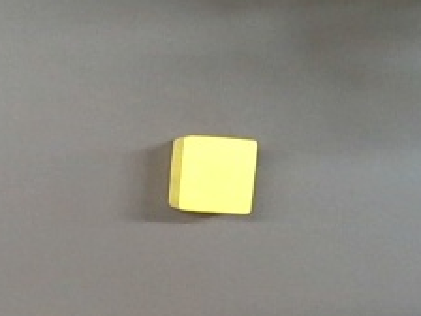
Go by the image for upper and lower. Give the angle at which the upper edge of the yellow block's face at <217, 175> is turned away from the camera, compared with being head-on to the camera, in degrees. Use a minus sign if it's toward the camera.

3

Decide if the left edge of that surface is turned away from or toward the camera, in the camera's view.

toward

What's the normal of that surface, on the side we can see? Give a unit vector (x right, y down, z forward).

[0.22, -0.07, -0.97]

